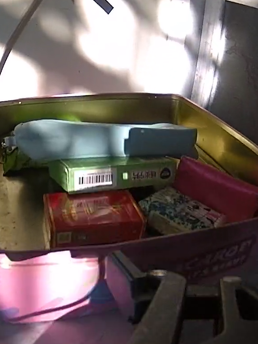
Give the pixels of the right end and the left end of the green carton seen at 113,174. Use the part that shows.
178,171 and 48,177
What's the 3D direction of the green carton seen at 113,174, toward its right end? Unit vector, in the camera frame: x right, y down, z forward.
x=0.90, y=-0.04, z=0.43
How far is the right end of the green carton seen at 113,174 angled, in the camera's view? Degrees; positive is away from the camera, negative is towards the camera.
24
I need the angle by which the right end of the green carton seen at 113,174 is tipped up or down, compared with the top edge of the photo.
3 deg up
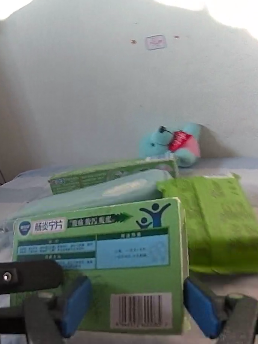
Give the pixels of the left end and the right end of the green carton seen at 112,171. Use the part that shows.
49,186 and 175,157
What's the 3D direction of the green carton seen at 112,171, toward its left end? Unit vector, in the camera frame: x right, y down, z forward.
x=-0.94, y=0.20, z=0.26
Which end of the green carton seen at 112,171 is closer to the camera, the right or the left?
the right end
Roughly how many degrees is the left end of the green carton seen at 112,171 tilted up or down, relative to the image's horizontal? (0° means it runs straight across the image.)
13 deg down
